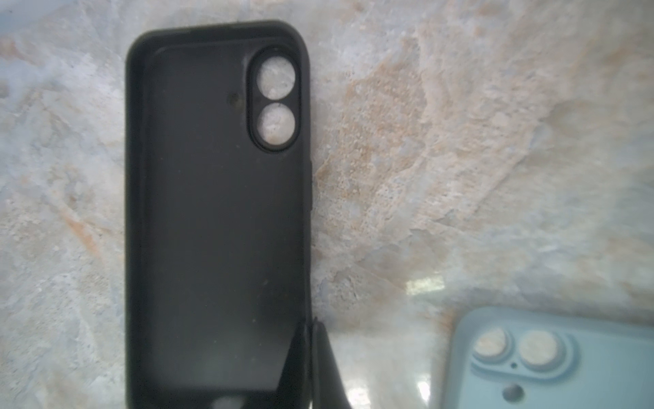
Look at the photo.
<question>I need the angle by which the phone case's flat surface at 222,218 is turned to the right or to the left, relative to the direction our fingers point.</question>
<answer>9 deg left</answer>
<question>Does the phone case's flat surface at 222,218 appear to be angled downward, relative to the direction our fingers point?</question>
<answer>no</answer>
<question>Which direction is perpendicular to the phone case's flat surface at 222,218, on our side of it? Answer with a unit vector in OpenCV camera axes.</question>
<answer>[-0.06, 0.04, -1.00]</answer>
